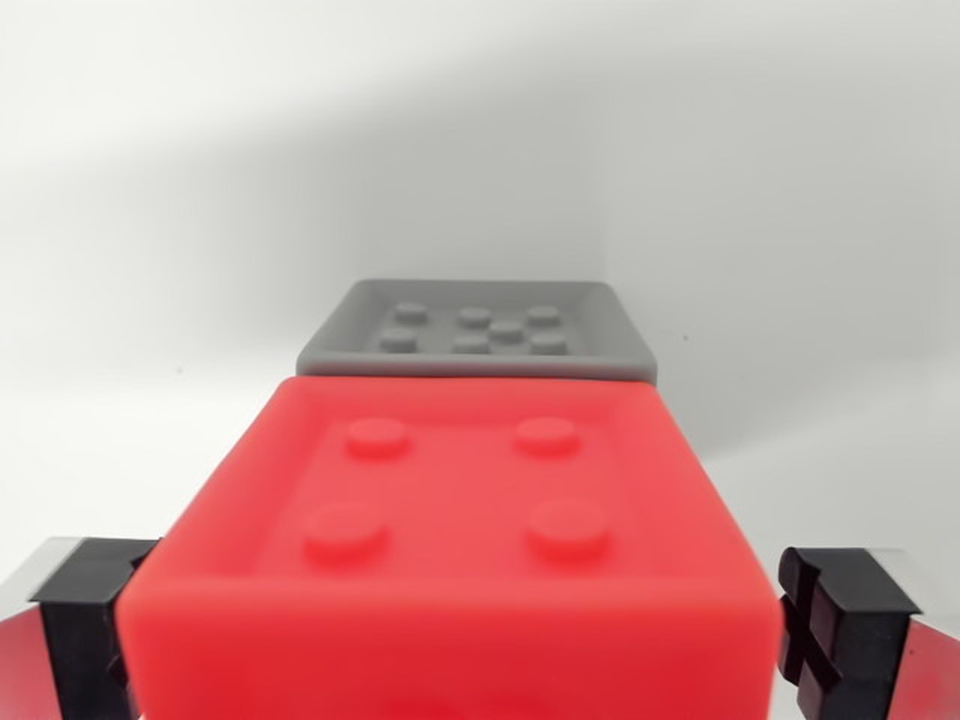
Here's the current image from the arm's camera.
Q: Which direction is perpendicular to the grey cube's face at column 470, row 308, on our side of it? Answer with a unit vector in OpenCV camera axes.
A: [0.00, -0.95, -0.31]
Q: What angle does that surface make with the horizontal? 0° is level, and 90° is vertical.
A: 89°
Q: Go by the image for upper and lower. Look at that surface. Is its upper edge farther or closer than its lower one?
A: Farther
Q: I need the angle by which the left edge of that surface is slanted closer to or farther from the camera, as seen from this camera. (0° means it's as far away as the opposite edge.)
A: 1° farther from the camera
